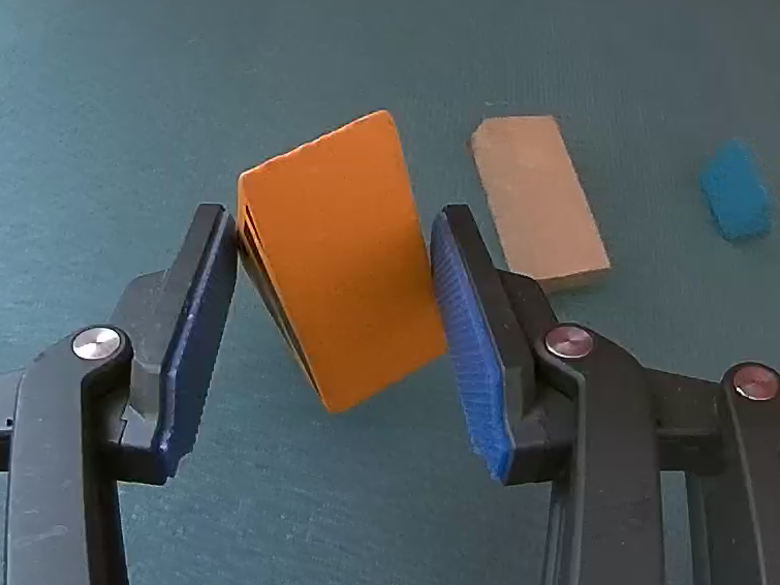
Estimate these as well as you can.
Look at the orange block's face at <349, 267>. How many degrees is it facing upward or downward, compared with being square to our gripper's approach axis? upward by 8 deg
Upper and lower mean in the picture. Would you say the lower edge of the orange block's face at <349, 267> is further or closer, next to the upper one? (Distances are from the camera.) further
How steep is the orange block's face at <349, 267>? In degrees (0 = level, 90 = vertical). 52 deg
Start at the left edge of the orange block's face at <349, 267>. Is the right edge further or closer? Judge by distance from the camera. further
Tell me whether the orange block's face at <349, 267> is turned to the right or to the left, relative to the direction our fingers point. to the right
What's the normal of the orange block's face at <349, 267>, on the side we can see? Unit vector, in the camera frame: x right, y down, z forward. [0.44, 0.45, -0.78]
